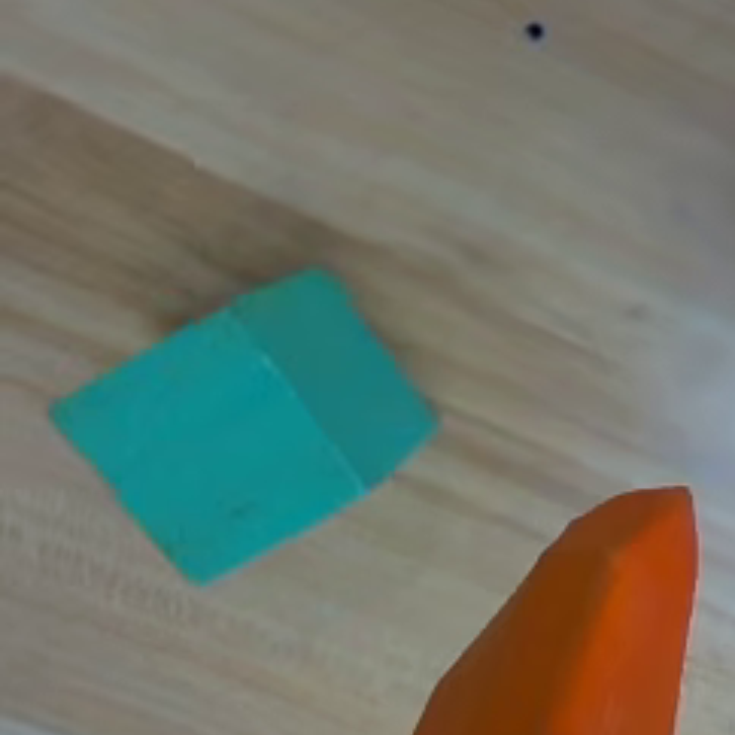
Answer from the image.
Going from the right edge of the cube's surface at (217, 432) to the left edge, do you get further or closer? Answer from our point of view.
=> further
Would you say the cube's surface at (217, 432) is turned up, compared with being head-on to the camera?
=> no
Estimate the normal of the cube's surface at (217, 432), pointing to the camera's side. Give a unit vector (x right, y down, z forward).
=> (-0.34, 0.28, -0.90)
